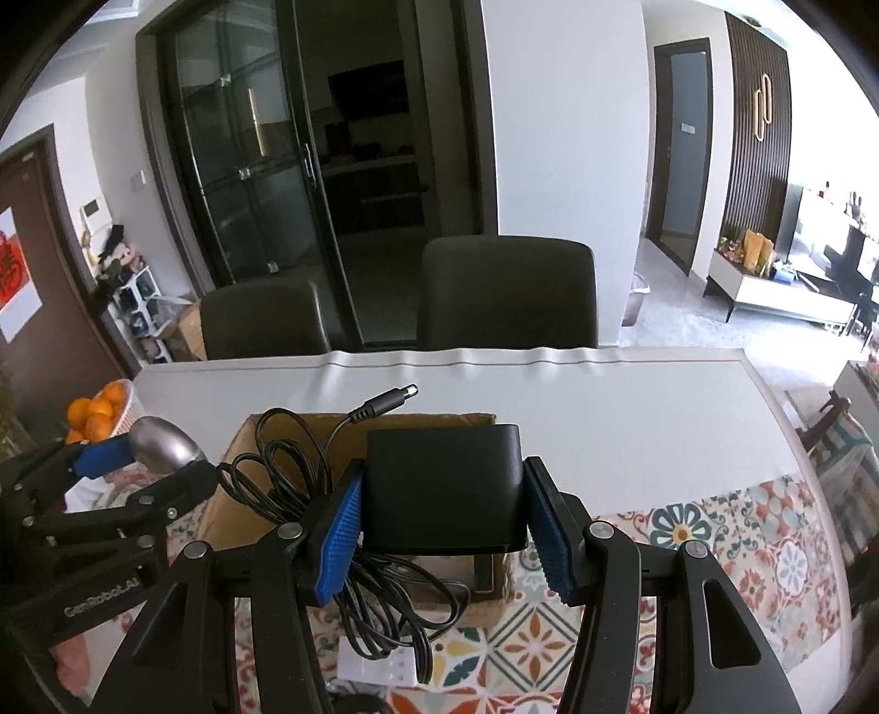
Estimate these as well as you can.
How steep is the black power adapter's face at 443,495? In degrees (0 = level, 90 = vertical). 29°
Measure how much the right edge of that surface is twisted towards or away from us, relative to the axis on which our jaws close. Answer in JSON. {"direction": "towards", "degrees": 3}
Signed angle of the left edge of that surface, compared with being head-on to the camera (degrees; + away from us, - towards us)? 3
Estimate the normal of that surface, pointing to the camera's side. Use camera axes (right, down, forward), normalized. x=-0.06, y=-0.36, z=-0.93
